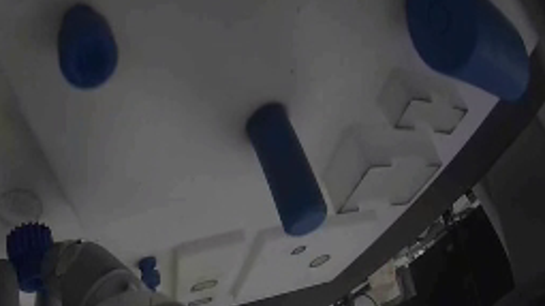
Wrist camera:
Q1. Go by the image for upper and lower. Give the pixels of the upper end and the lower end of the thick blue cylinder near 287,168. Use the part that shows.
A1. 260,107 and 310,232

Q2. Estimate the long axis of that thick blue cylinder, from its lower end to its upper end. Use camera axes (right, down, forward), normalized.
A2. [-0.39, -0.77, 0.50]

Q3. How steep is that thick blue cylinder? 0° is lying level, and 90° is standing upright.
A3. 89 degrees

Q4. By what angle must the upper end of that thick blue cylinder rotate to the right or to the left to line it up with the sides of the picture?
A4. turn it 22 degrees right

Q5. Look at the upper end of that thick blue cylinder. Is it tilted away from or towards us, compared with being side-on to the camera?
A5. away

